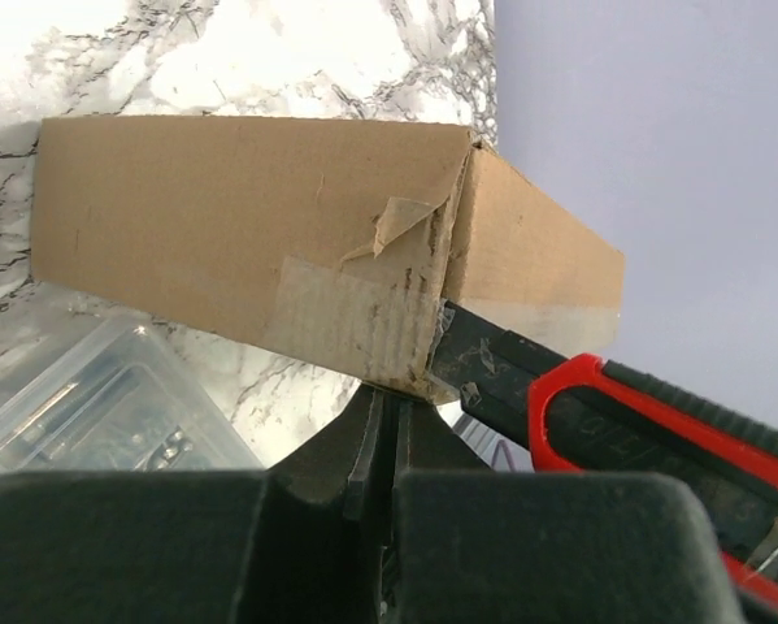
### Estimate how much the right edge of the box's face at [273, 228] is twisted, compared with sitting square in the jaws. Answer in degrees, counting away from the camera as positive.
-27

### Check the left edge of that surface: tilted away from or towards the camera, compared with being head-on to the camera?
Away.

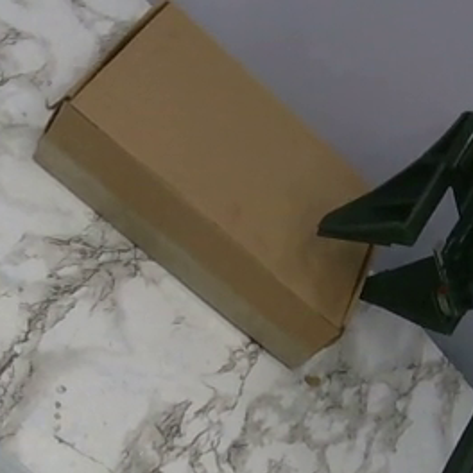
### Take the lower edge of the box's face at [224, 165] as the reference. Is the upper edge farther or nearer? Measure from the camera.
Farther.

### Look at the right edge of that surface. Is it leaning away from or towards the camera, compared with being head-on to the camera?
Away.

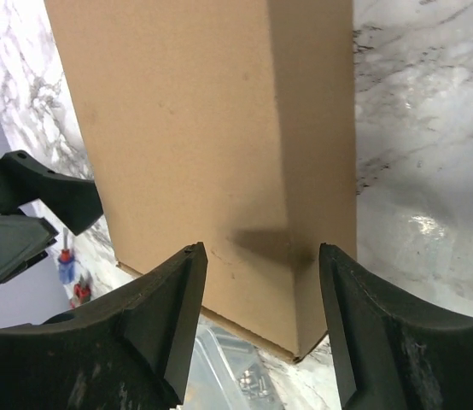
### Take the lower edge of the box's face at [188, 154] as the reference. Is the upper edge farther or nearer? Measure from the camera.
Nearer.

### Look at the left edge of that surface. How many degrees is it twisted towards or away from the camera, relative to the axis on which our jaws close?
Away by 39 deg.

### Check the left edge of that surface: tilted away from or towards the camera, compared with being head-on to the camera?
Away.

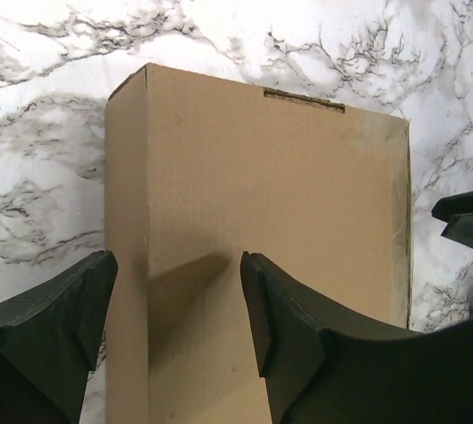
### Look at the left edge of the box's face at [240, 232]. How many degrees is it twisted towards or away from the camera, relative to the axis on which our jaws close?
Towards by 29 deg.

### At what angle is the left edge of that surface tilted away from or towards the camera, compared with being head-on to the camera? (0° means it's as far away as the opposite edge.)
Towards by 37 deg.

